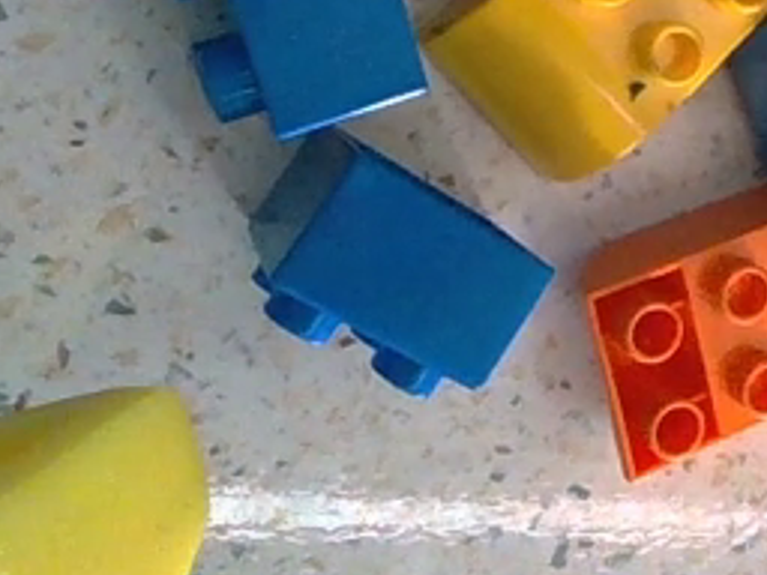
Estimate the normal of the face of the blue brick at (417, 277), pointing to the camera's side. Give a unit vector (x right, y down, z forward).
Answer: [0.19, 0.23, -0.95]
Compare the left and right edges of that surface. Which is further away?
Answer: Right.
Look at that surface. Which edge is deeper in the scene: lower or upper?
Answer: Lower.
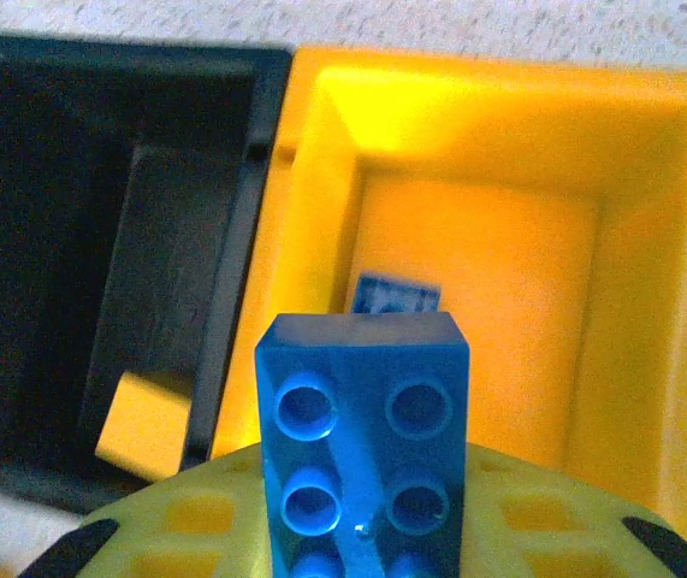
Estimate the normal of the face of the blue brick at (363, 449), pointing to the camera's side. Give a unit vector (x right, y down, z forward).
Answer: [-0.05, 0.19, -0.98]
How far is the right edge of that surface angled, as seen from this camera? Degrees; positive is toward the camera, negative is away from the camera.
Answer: 0
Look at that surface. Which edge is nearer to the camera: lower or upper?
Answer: Upper.
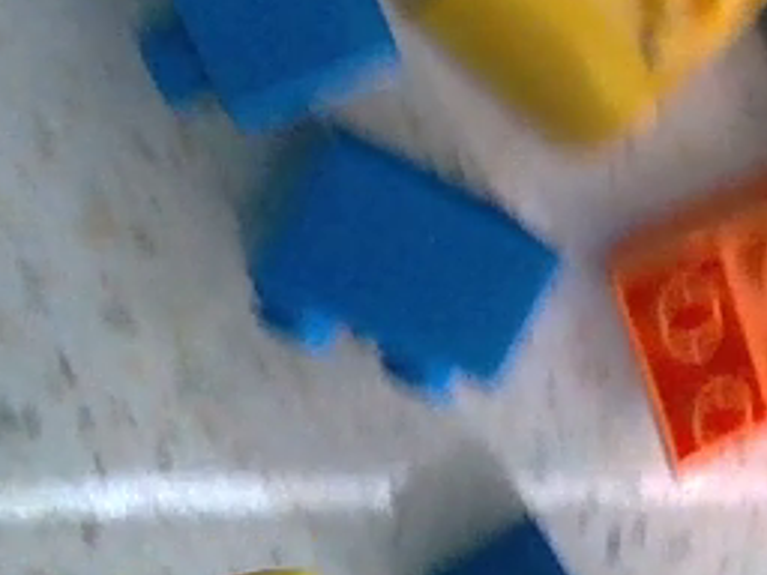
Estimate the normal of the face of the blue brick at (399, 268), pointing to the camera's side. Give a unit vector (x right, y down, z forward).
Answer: [0.13, 0.24, -0.96]
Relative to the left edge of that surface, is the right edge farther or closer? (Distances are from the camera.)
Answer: Farther.
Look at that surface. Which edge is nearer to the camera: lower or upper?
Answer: Upper.
